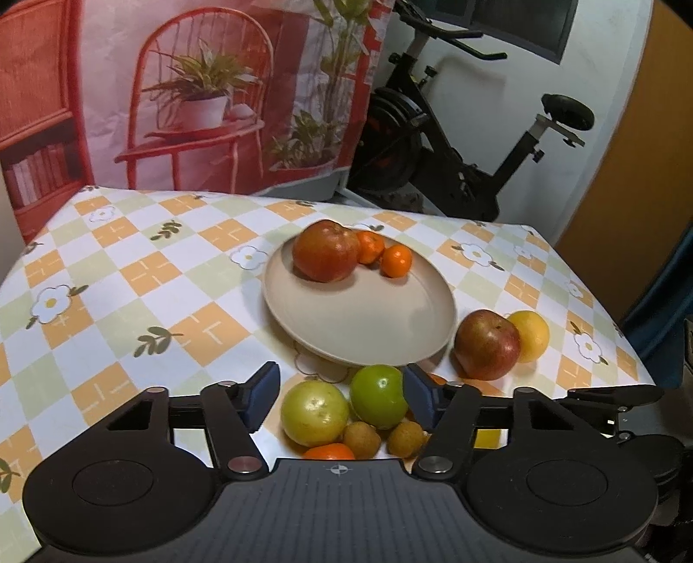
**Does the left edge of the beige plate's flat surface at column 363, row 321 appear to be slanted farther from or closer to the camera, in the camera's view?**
closer

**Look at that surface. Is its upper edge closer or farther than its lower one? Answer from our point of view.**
farther

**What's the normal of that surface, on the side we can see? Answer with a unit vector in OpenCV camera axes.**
[0.21, -0.73, -0.65]

